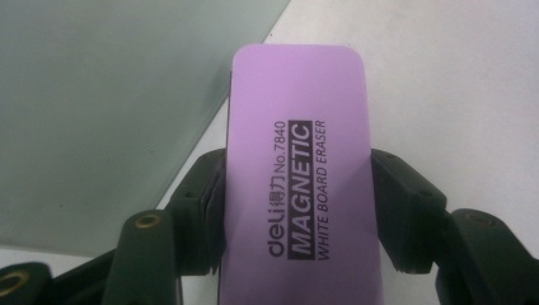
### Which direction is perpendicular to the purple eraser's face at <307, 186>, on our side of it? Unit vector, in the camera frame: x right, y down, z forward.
[0.05, -0.24, -0.97]

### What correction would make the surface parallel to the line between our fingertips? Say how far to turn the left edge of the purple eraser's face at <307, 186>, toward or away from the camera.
turn it away from the camera by 3 degrees

